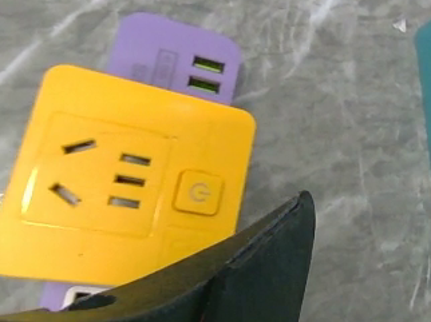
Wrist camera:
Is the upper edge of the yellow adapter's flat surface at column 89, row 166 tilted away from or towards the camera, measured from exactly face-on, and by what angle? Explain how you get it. Normal (right, down, forward): [0.15, -0.16, -0.98]
Result: Away from the camera by 9°.
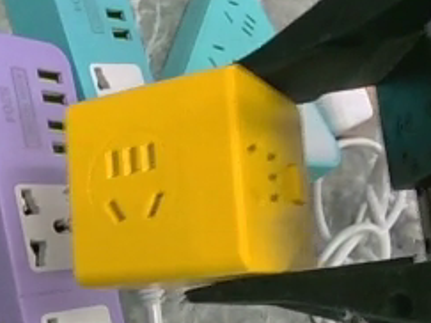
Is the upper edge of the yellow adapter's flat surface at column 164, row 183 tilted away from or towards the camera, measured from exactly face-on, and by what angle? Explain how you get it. Normal (right, down, forward): [-0.44, -0.14, -0.89]
Result: Away from the camera by 7°.
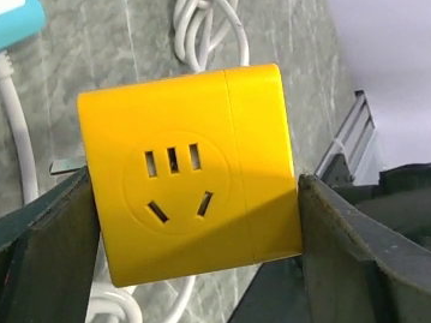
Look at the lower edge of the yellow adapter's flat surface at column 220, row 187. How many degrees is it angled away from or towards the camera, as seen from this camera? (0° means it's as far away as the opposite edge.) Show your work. Normal (right, down, forward): [0.05, 0.16, -0.98]
Result: Away from the camera by 13°.
